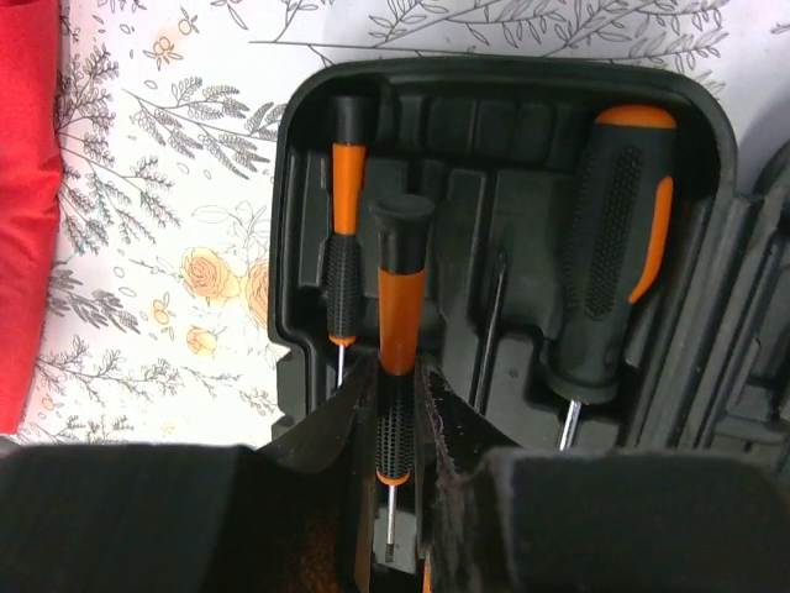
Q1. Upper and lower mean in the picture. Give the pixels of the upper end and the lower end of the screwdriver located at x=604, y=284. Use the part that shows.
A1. x=646, y=105 and x=564, y=449

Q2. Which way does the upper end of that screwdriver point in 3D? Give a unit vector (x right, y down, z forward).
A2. [0.04, -0.91, -0.41]

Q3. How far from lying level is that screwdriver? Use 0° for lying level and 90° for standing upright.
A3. 3°

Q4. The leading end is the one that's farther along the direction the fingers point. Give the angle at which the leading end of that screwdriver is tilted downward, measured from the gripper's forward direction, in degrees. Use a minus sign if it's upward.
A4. -65

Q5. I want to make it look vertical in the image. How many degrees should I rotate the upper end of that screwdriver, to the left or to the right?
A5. turn it to the left by 13°

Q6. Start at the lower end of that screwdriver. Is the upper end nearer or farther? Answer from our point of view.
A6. nearer

